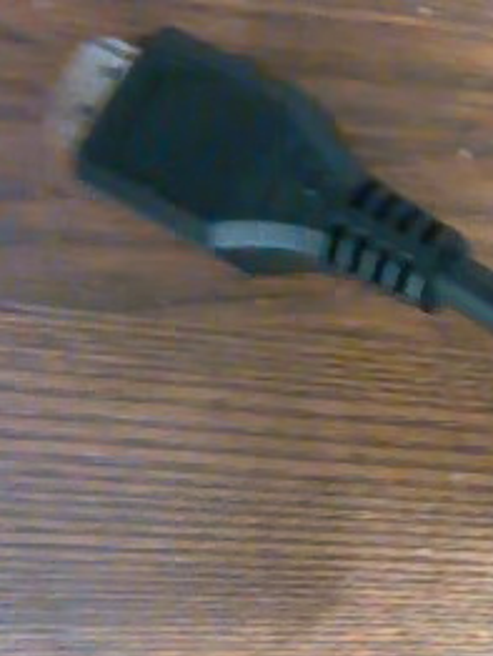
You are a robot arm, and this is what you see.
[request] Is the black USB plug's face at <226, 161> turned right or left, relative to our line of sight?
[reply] Left
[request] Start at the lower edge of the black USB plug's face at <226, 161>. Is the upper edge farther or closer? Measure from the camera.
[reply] Farther
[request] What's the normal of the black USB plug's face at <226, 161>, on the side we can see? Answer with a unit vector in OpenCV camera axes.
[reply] [-0.29, -0.17, -0.94]
